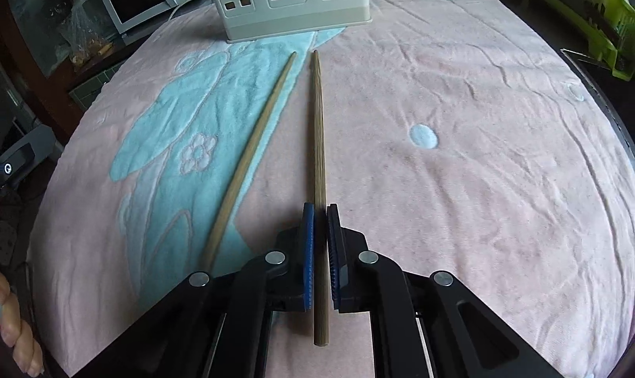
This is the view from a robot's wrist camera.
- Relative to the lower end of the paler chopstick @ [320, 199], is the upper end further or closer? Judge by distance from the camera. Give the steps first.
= Ends: upper [316, 50]; lower [322, 346]
Axis, lower to upper (right, down, forward): x=-0.01, y=-0.89, z=0.46
Result: Further.
